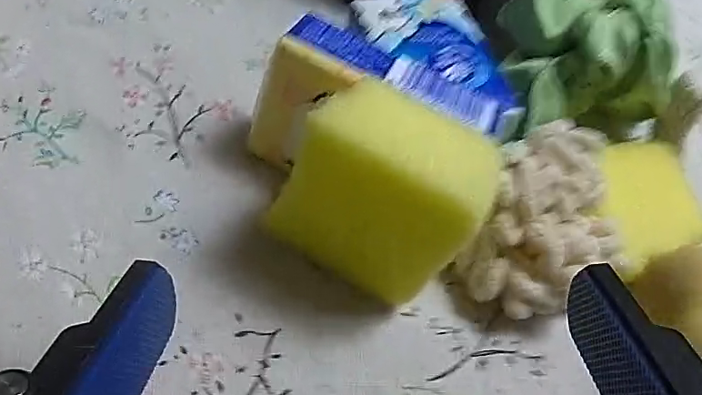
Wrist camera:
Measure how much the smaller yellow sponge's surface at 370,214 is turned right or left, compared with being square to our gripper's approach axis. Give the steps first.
Normal (right, down, forward): [-0.47, 0.62, -0.63]
Fingers: [0.02, -0.40, 0.92]
Result: left by 29°
